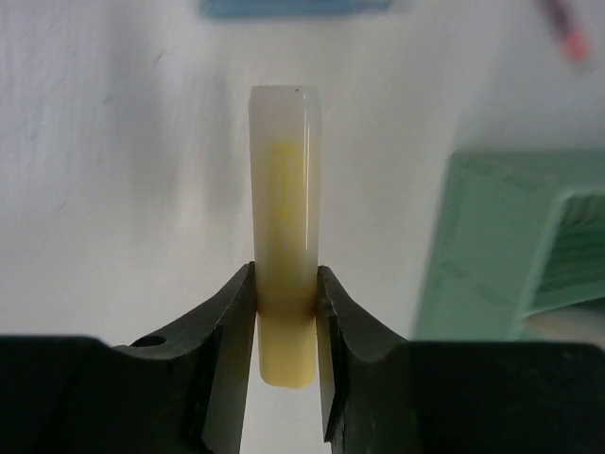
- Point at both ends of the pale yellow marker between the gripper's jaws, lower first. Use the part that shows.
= (x=291, y=388) and (x=277, y=86)
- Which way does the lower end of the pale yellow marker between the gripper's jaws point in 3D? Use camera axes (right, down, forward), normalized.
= [0.03, 0.97, 0.26]
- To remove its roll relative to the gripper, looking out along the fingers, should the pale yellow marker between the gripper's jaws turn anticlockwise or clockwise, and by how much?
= turn it clockwise by 3 degrees
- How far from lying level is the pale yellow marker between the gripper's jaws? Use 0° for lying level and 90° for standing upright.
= 9 degrees
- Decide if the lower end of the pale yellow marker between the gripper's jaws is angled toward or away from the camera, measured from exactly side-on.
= away
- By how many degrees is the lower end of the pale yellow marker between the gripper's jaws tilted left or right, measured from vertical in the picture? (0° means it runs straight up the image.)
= right by 3 degrees
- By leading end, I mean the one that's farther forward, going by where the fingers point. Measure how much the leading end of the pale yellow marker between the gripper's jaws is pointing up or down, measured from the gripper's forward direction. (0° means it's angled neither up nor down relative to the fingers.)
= up by 55 degrees
